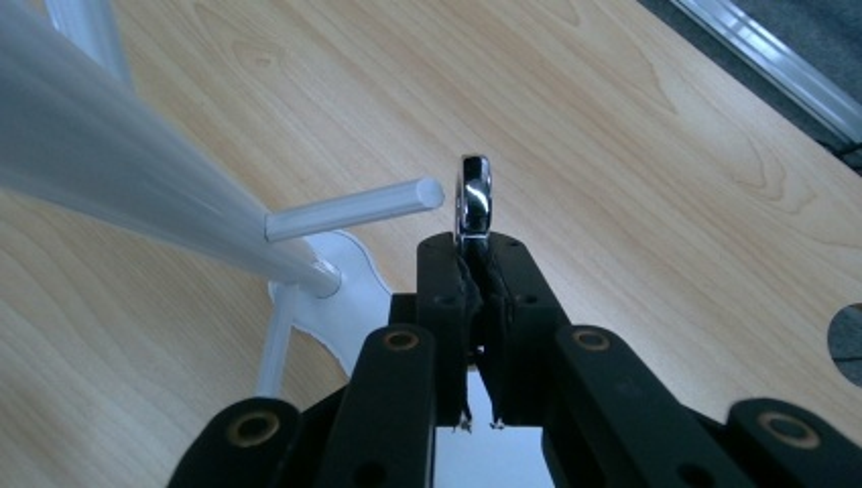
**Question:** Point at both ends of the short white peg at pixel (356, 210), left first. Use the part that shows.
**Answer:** (265, 230) and (442, 191)

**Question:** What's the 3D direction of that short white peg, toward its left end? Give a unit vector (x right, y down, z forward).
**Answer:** (-0.86, 0.13, 0.48)

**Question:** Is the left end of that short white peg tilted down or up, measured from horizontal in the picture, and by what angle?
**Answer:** 12° down.

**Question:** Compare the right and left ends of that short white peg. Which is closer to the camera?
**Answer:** Right.

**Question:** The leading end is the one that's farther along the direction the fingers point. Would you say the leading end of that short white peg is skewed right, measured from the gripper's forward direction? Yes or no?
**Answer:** No.

